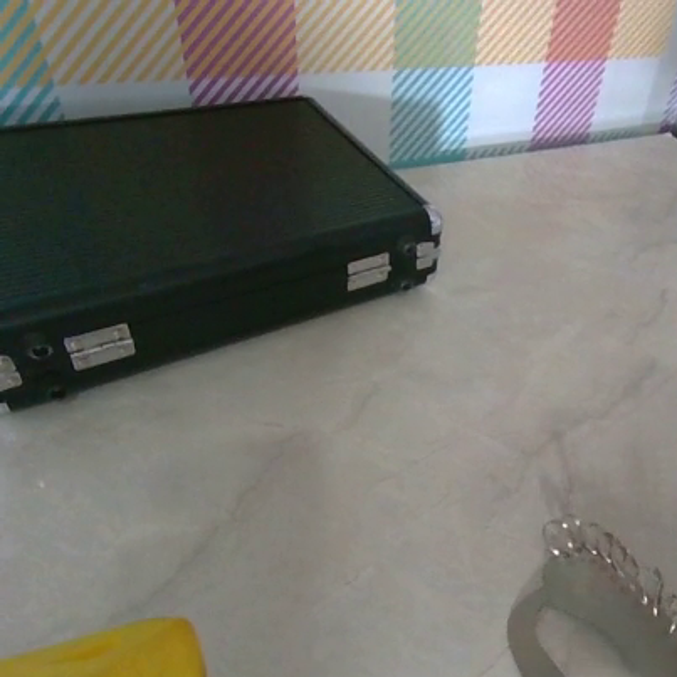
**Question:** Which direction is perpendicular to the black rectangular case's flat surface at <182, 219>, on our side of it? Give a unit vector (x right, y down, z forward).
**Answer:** [0.01, -0.74, -0.67]

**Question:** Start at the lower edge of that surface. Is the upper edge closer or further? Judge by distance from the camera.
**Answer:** Further

